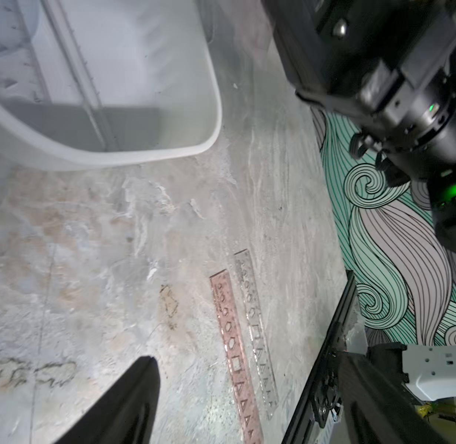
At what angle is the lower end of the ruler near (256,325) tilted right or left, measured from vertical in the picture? Right by 12 deg
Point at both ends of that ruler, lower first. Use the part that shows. (274,417) and (240,250)
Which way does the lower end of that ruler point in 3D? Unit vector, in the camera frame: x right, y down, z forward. (0.22, 0.98, 0.04)
